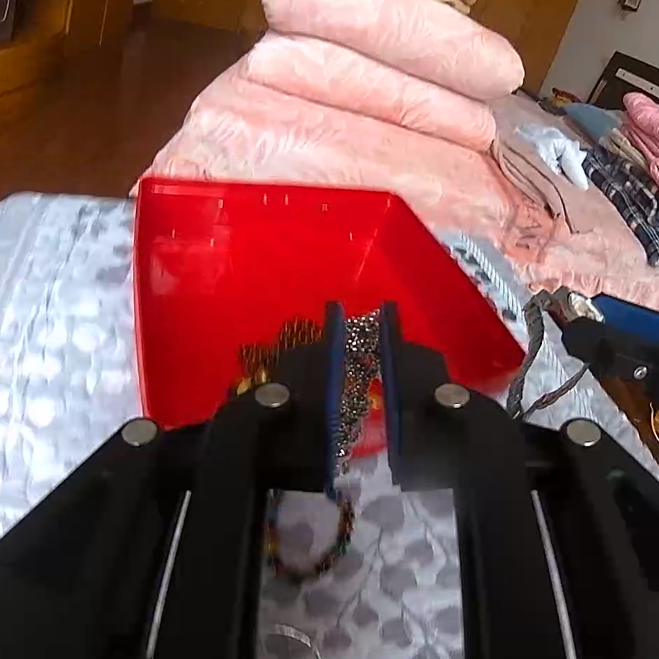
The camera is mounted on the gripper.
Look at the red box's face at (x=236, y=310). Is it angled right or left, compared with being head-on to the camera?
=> right
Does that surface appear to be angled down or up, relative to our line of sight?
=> up
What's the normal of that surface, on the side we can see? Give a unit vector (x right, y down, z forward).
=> x=0.28, y=-0.66, z=-0.70
